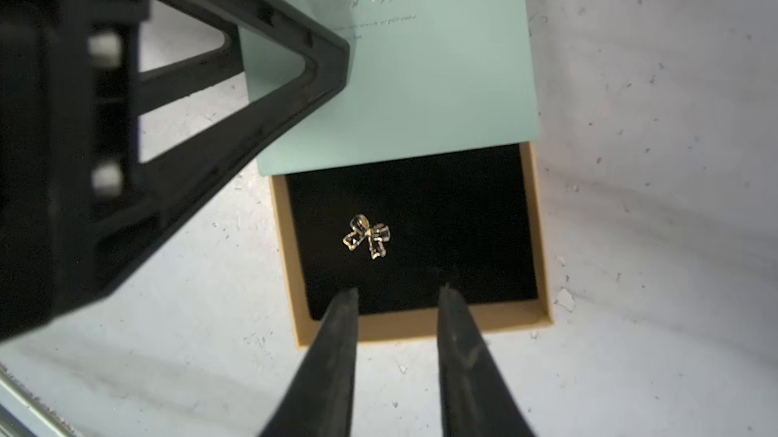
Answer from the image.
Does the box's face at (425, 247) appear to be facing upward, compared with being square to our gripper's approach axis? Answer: Yes
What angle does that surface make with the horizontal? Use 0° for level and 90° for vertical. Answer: 1 deg
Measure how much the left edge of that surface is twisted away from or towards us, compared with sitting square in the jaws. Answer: Away from us by 3 deg
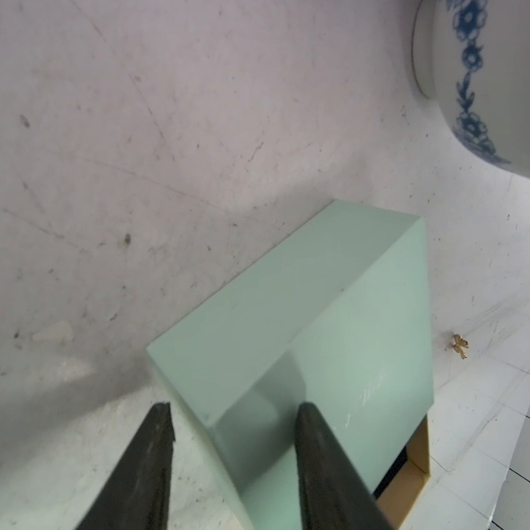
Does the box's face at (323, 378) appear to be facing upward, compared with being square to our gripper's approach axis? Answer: Yes
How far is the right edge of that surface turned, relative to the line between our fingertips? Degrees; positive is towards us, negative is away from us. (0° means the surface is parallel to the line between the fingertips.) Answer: -35
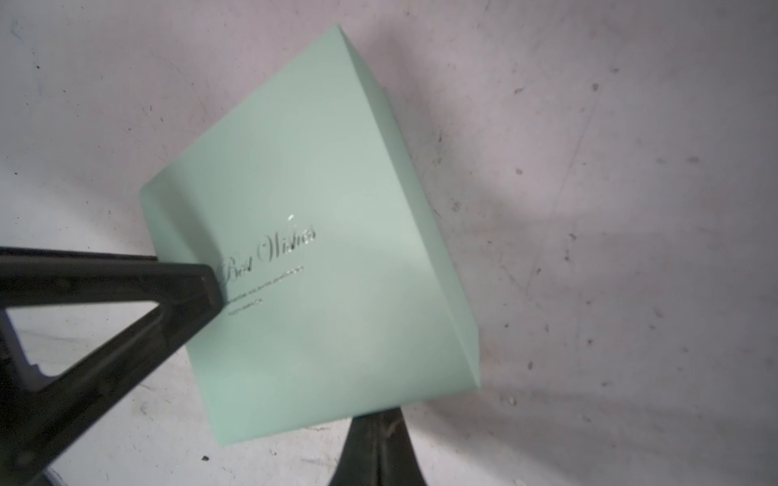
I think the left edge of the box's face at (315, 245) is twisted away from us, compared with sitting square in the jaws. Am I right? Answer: Yes
